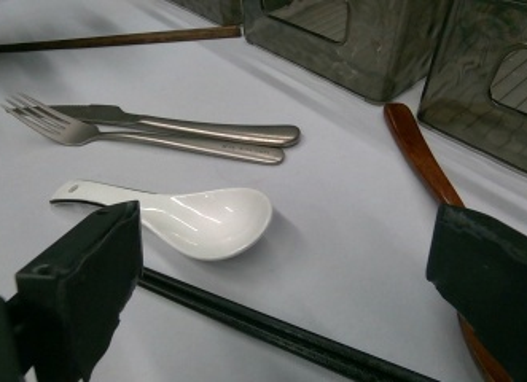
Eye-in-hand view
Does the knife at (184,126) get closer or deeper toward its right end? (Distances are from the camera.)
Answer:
Closer
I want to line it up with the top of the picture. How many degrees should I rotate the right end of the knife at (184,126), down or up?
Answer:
Turn it 7 degrees up
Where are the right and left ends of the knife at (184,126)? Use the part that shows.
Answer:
(299,141) and (53,110)
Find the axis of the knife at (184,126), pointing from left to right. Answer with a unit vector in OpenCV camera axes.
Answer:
[0.95, 0.17, -0.26]
